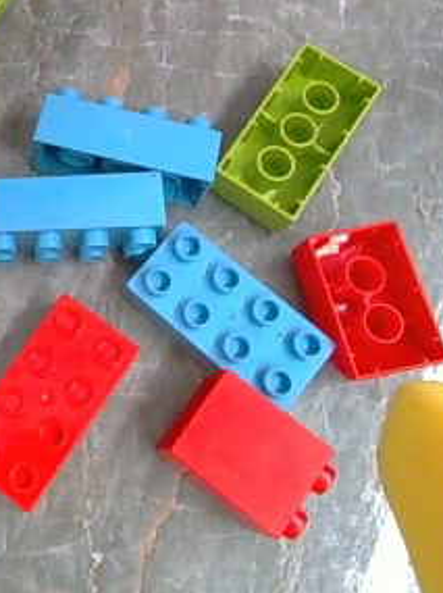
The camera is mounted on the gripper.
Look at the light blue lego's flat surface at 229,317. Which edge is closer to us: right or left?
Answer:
left
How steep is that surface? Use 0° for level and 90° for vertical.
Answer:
1 degree
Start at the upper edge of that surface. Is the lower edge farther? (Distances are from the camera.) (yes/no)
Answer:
no
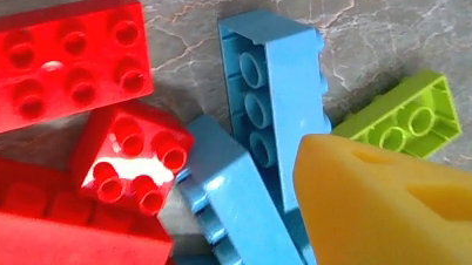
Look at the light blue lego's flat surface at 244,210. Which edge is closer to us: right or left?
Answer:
left
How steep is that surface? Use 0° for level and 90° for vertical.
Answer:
1 degree
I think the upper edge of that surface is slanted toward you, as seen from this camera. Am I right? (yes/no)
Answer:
yes
